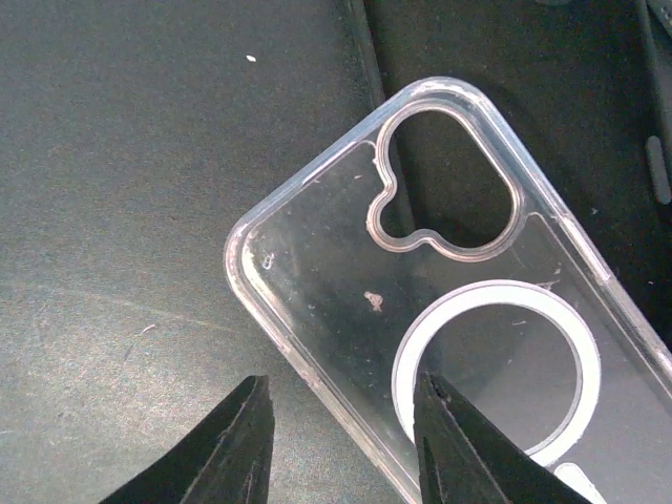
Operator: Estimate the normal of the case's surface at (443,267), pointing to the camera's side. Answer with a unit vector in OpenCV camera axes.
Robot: (-0.04, 0.06, -1.00)
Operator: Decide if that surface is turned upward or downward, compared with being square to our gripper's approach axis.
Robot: upward
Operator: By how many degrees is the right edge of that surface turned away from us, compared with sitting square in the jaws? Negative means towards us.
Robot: -2
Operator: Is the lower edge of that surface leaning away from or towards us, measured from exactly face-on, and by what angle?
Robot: away from us by 6 degrees
